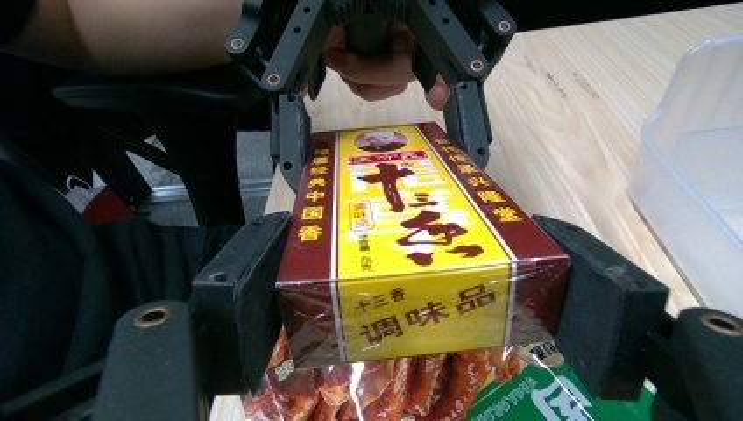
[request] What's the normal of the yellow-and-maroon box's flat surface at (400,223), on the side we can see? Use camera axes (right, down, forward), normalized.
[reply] (-0.04, -0.86, -0.51)
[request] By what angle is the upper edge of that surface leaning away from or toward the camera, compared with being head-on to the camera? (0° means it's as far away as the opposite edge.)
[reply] 57° away.
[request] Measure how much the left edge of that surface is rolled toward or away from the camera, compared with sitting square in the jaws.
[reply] 3° away.
